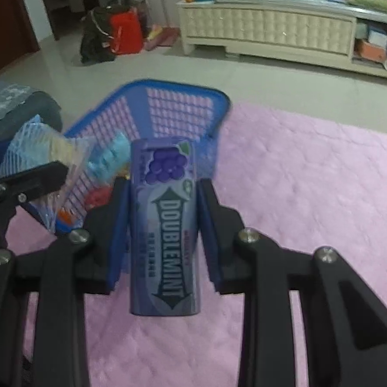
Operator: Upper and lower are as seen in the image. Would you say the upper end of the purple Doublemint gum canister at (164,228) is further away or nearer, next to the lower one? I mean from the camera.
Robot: Further away
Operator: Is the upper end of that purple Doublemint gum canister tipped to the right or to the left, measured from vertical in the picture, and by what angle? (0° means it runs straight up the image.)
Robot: Left by 2 degrees
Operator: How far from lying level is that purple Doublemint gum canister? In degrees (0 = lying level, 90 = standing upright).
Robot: 22 degrees
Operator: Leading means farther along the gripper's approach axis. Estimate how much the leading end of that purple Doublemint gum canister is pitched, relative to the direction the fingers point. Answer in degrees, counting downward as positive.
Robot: -43
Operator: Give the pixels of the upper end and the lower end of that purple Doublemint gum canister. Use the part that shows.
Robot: (161,137) and (168,317)
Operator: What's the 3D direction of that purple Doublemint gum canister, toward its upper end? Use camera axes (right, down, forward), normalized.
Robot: x=-0.08, y=-0.96, z=0.26
